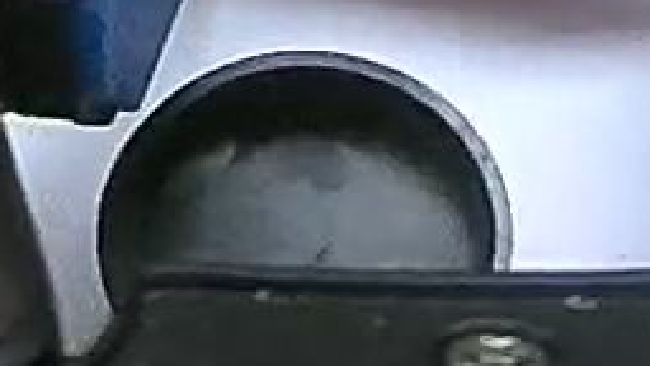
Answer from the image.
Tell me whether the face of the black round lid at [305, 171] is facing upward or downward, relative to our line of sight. Up
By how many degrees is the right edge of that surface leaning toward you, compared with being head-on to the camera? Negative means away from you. 4
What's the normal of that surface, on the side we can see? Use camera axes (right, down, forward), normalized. x=-0.05, y=-0.30, z=-0.95
